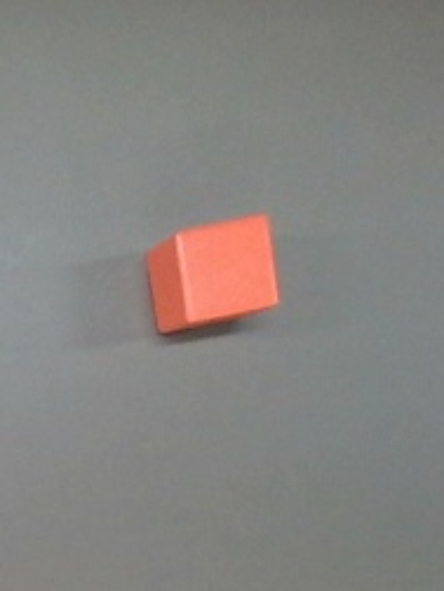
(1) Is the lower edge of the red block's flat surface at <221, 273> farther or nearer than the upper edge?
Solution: nearer
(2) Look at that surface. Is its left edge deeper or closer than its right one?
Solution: closer
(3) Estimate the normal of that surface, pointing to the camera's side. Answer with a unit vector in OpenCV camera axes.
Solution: x=0.37, y=-0.11, z=-0.92
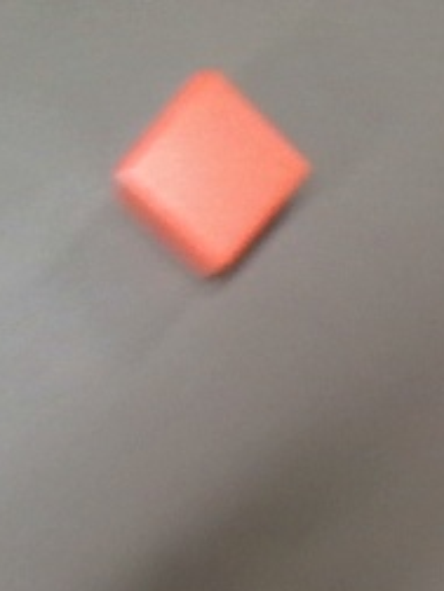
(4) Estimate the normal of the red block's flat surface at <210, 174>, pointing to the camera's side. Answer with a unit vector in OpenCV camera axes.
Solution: x=0.14, y=-0.07, z=-0.99
